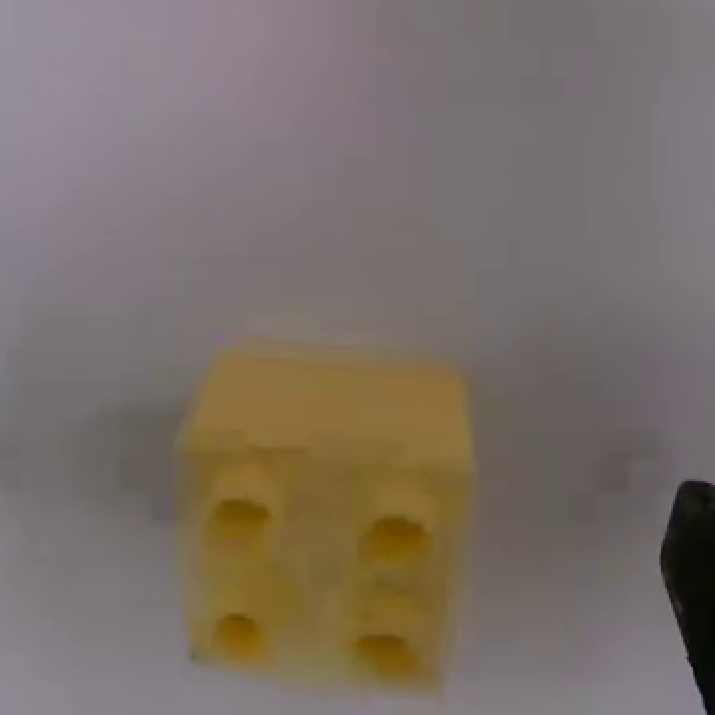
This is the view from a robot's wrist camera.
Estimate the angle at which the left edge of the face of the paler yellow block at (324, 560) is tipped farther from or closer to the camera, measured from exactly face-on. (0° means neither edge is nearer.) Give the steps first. Normal (right, down, forward): x=-0.03, y=0.44, z=-0.90
Result: farther by 5°
